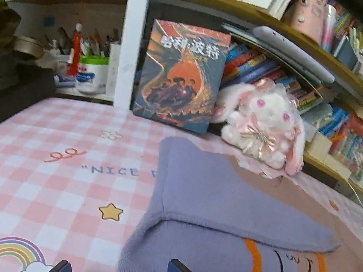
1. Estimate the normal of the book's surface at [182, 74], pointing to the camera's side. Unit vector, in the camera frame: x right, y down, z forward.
x=-0.17, y=0.06, z=-0.98
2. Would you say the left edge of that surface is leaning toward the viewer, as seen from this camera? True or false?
false
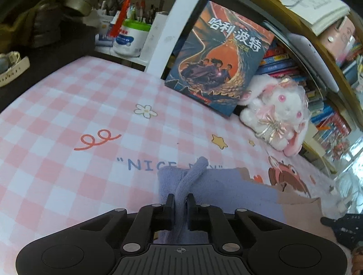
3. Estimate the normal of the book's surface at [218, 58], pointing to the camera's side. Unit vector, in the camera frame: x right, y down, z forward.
x=-0.17, y=0.33, z=-0.93
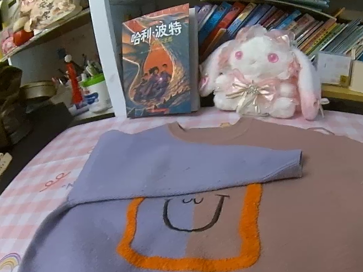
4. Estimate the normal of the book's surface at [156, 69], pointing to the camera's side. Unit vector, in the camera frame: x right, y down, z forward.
x=-0.50, y=0.20, z=-0.84
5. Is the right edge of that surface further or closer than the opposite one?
closer
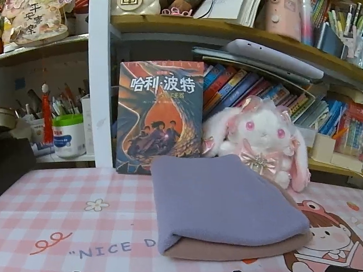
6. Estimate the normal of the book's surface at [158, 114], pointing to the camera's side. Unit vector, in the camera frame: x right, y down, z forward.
x=-0.14, y=-0.03, z=-0.99
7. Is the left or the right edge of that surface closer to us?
right
